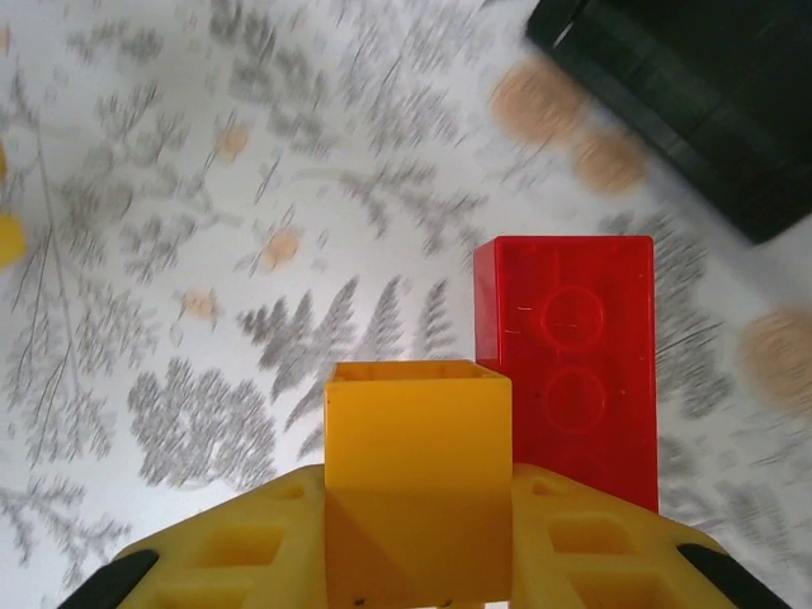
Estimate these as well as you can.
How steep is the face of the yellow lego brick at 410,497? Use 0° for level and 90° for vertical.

12°.

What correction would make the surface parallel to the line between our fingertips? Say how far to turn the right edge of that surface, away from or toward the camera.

Turn it toward the camera by 3°.

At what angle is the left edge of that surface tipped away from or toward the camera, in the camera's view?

Toward the camera by 3°.

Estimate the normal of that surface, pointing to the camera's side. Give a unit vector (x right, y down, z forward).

[0.04, -0.04, -1.00]

